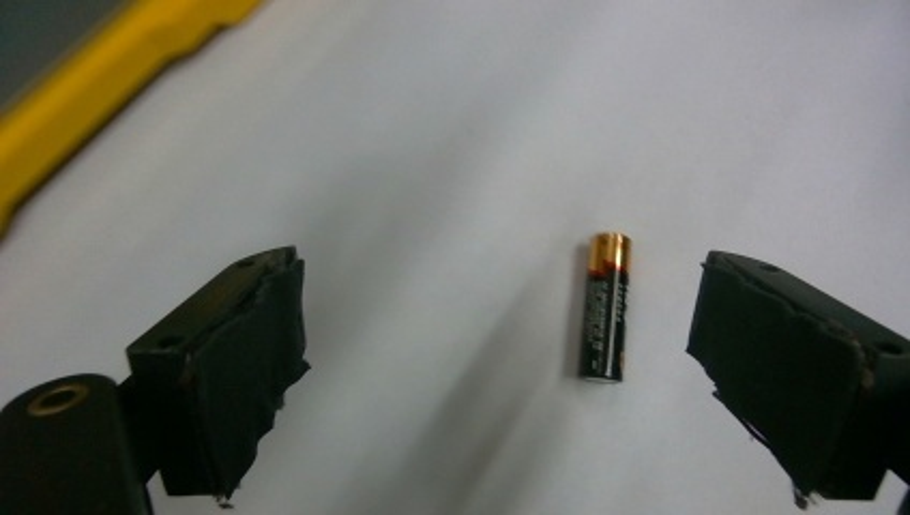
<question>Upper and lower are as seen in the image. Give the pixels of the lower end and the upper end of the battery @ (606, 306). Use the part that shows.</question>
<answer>(599, 381) and (612, 232)</answer>
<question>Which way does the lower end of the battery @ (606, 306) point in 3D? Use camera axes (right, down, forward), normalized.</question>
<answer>[-0.17, 0.94, -0.28]</answer>
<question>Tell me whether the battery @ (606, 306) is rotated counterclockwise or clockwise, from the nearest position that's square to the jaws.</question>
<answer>Clockwise</answer>
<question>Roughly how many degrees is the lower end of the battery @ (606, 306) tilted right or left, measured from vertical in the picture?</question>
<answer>5° left</answer>
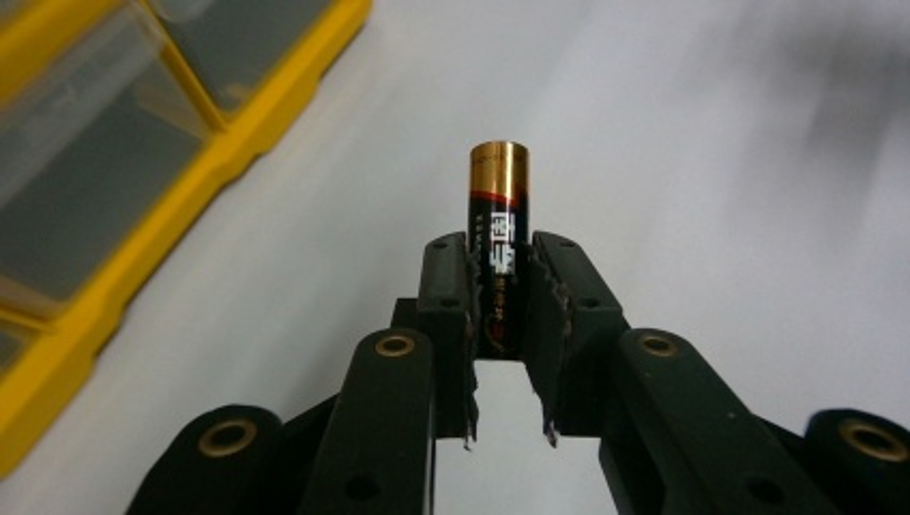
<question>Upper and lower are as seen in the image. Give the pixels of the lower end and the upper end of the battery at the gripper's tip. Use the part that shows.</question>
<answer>(501, 359) and (498, 142)</answer>
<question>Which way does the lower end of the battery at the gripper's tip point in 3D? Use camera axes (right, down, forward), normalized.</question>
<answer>[0.01, 1.00, -0.09]</answer>
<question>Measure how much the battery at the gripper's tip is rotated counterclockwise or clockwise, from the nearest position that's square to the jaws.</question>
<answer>1° counterclockwise</answer>
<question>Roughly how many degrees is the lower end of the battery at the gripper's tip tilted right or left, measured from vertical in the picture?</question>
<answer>1° right</answer>
